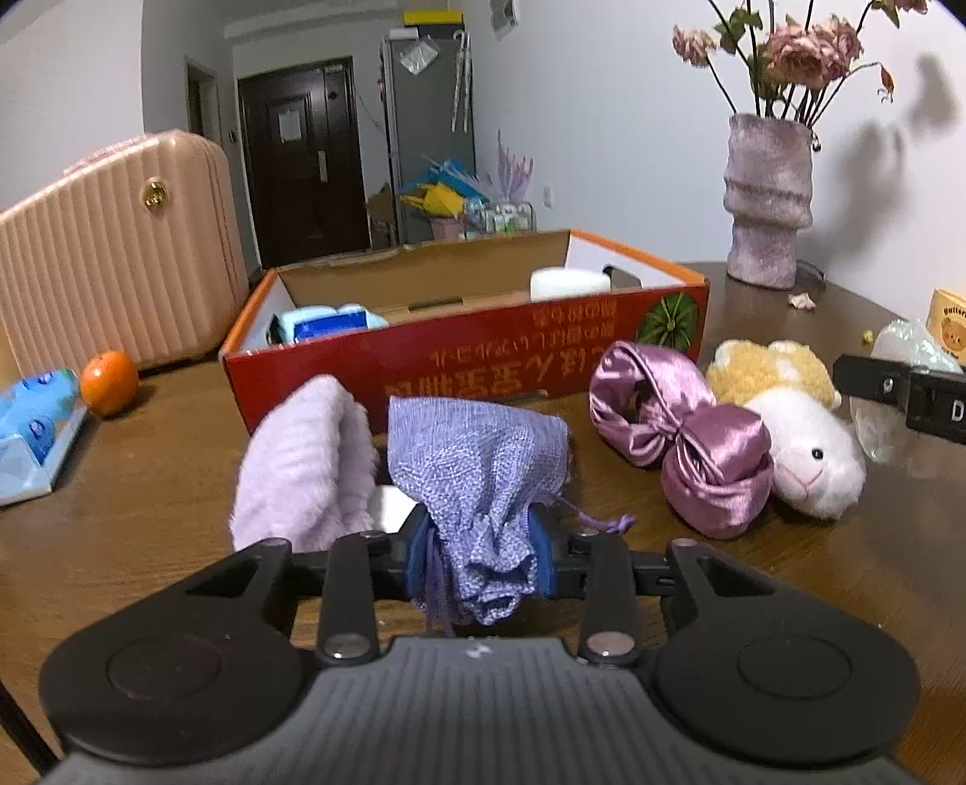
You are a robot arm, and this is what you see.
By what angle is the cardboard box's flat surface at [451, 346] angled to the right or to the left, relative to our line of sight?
15° right
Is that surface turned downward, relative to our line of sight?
yes
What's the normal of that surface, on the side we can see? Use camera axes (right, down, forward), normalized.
(0.30, 0.50, -0.81)
